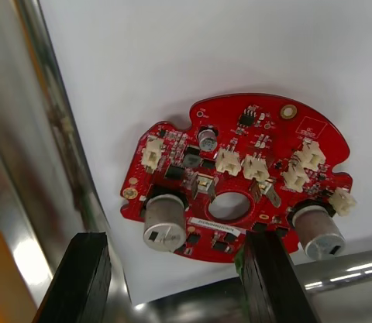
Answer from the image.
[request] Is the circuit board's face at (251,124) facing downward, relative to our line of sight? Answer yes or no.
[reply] Yes.
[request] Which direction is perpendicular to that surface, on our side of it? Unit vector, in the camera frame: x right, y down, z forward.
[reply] x=0.05, y=0.63, z=-0.77
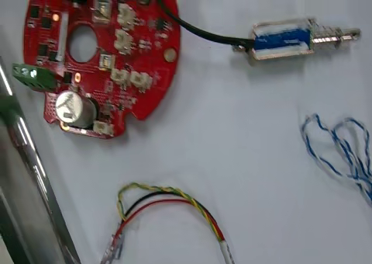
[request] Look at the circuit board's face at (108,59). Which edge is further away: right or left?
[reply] Left.
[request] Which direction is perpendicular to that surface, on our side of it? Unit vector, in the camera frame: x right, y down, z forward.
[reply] x=-0.23, y=-0.15, z=-0.96
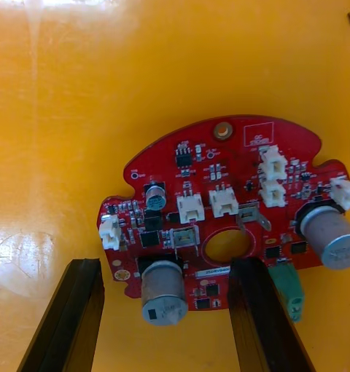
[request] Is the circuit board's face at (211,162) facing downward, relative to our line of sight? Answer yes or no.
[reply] Yes.
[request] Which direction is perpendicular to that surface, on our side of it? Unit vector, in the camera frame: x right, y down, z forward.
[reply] x=0.10, y=0.53, z=-0.84
